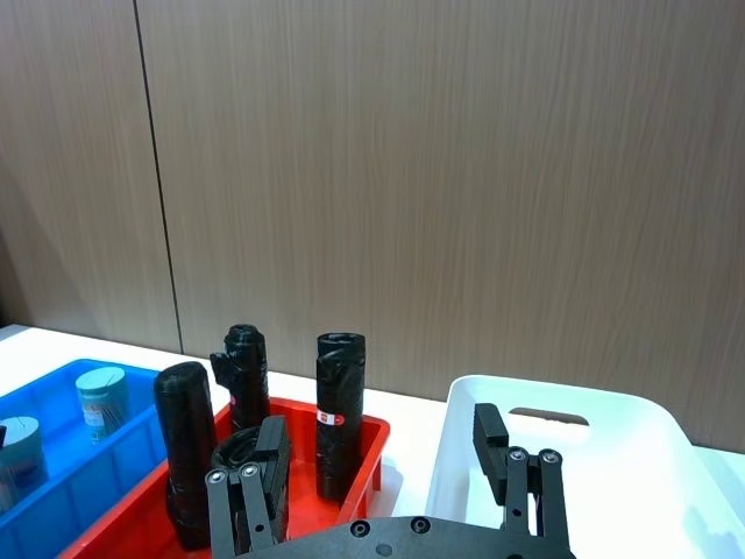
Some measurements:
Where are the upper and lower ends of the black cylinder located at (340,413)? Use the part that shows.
(344,333) and (335,501)
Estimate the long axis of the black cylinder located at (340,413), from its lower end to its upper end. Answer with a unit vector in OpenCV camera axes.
[0.06, -0.98, -0.17]
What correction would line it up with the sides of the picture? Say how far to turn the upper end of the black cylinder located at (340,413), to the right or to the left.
Turn it to the left by 3 deg.
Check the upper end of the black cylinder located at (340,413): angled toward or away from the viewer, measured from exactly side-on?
Toward the viewer.
